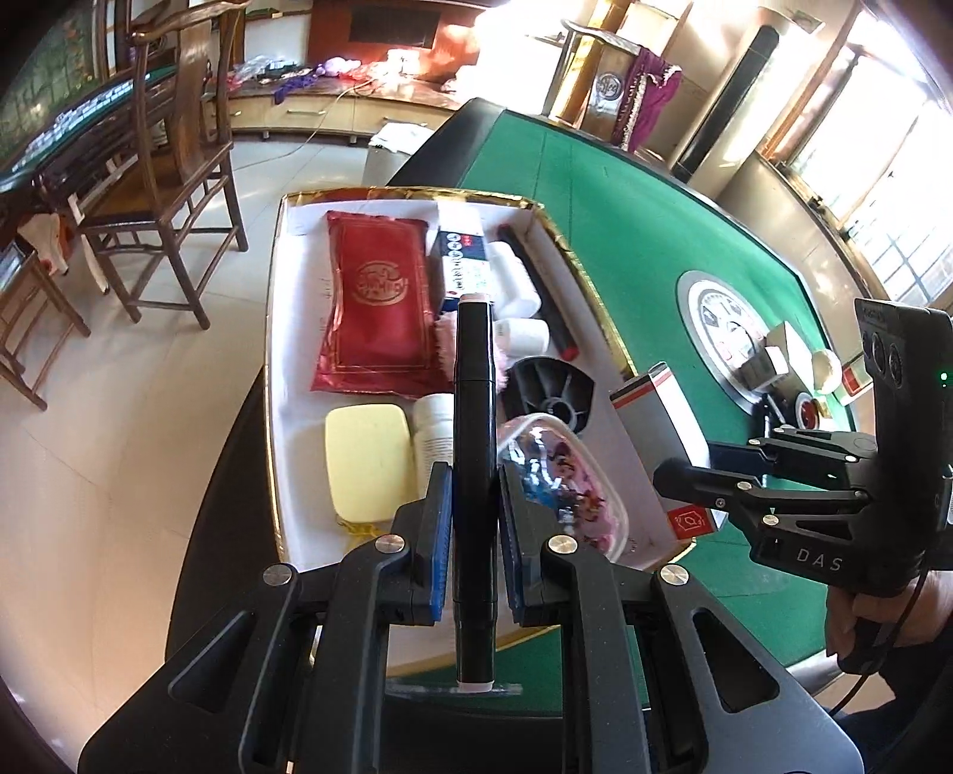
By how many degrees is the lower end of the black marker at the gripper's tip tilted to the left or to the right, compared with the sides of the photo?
to the left by 1°
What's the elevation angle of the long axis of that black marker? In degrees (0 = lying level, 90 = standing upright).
11°
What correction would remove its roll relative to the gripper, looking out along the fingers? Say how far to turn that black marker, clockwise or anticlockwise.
turn it anticlockwise by 1°
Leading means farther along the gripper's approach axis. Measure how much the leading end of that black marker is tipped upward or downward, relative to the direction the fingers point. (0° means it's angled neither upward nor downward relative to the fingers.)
upward by 58°
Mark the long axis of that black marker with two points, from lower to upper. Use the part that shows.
(473,689) and (477,294)
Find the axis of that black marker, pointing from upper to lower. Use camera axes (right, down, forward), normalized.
[-0.01, 0.96, -0.29]
